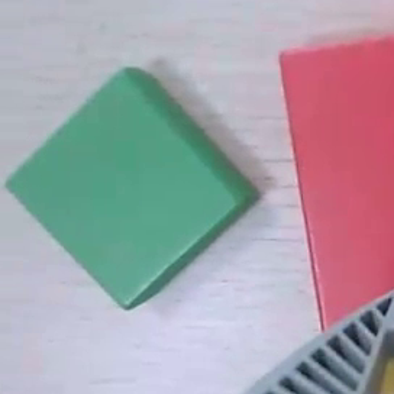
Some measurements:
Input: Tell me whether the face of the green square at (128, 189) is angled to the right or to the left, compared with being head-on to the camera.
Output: To the left.
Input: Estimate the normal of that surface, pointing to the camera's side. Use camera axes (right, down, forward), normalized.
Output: [-0.39, 0.14, -0.91]
